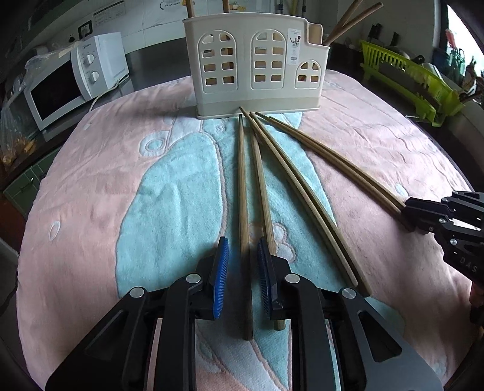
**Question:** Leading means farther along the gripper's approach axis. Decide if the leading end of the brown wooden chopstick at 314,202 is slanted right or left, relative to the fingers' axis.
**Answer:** Left.

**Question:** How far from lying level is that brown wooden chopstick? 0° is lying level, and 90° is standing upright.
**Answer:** 2°.

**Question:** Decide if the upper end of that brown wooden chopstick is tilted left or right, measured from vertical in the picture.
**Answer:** Left.

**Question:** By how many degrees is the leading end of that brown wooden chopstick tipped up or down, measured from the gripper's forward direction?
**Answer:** Up by 39°.

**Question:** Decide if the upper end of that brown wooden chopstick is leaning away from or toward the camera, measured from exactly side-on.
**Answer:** Away.

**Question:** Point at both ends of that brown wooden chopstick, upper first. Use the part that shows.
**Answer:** 249,113 and 365,298

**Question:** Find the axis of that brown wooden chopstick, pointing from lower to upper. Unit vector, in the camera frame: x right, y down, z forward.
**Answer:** (-0.33, -0.76, 0.56)

